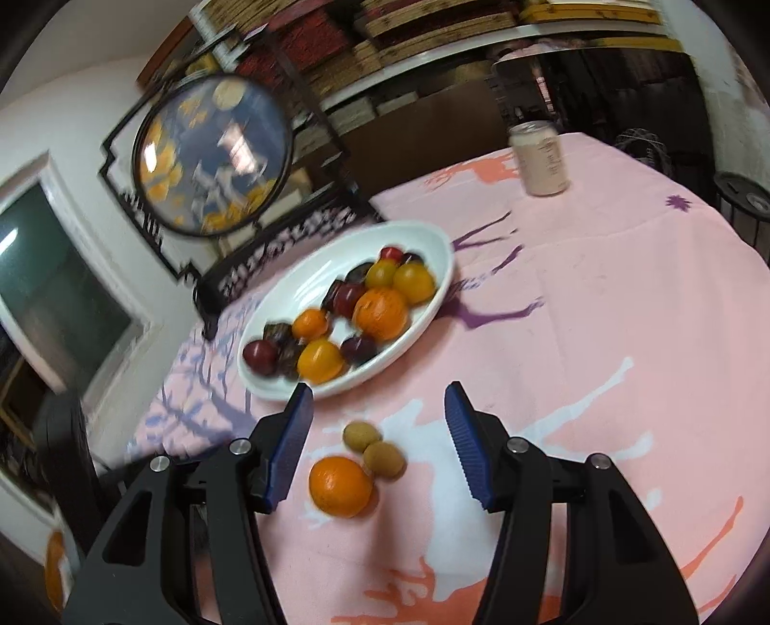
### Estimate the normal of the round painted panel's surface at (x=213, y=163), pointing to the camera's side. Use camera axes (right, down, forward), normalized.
[0.28, 0.49, -0.83]

